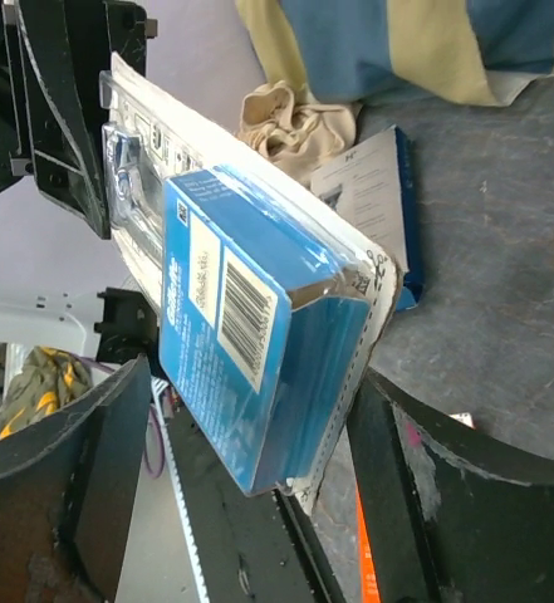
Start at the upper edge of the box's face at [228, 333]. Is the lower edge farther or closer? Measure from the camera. farther
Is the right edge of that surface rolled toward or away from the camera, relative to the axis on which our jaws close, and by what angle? 57 degrees toward the camera
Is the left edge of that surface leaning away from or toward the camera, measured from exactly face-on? away from the camera
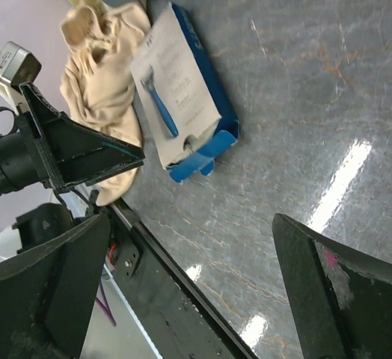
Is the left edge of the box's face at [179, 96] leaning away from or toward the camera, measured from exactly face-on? away from the camera
